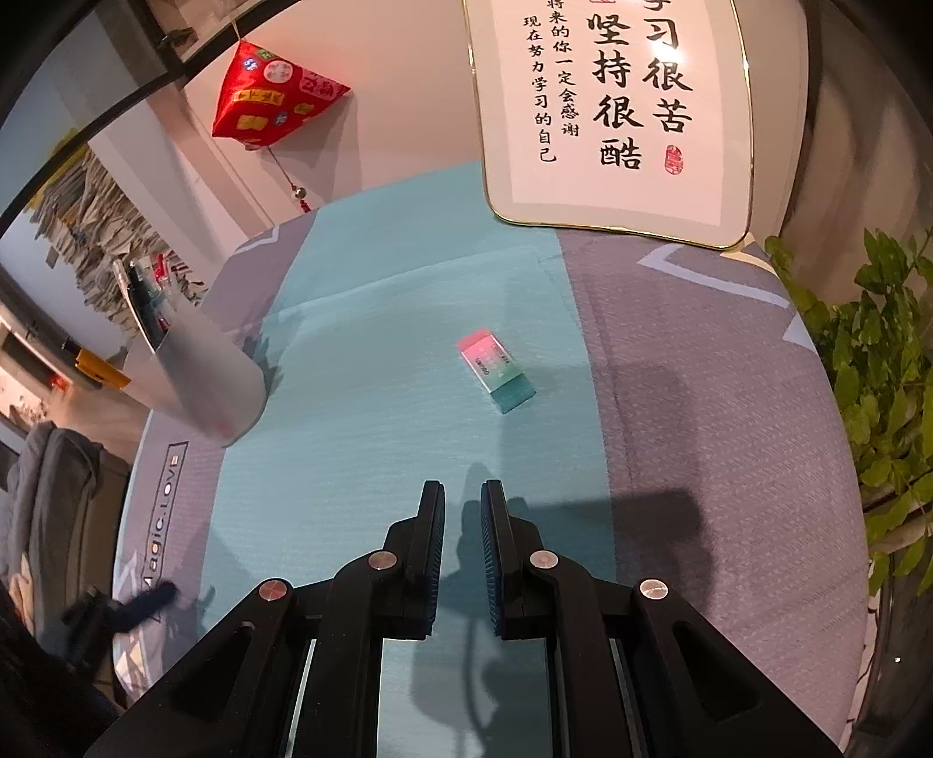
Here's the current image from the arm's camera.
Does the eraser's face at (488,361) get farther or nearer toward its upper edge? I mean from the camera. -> farther
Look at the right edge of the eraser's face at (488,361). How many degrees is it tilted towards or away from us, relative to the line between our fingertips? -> towards by 17 degrees
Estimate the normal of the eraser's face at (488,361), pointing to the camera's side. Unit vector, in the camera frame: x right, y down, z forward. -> x=-0.28, y=-0.53, z=-0.80
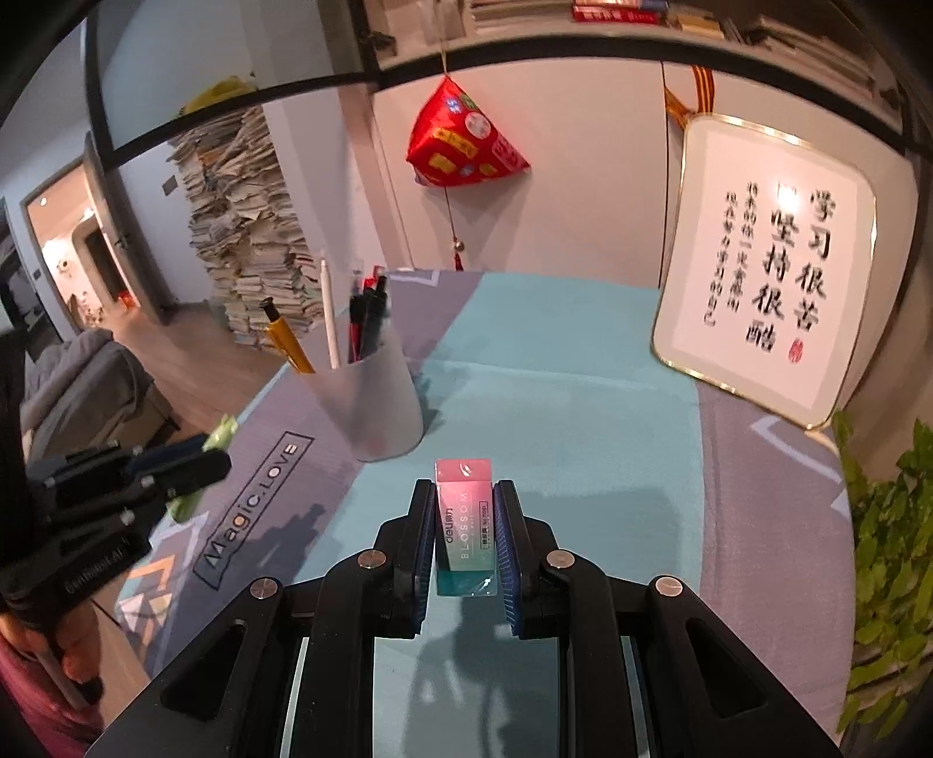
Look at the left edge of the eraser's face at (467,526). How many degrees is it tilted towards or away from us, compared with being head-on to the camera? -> towards by 1 degree
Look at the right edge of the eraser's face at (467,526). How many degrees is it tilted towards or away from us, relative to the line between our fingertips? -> 0 degrees
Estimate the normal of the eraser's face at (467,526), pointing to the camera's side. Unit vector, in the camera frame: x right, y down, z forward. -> x=0.02, y=-0.32, z=-0.95
